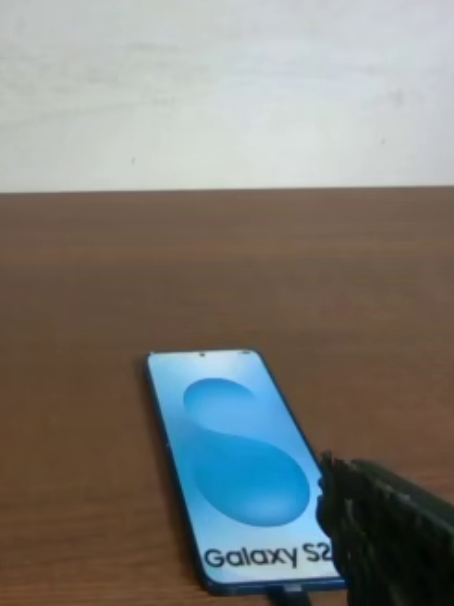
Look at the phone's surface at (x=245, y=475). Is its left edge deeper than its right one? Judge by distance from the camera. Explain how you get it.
Normal (right, down, forward): (0.13, -0.84, -0.53)
Result: no

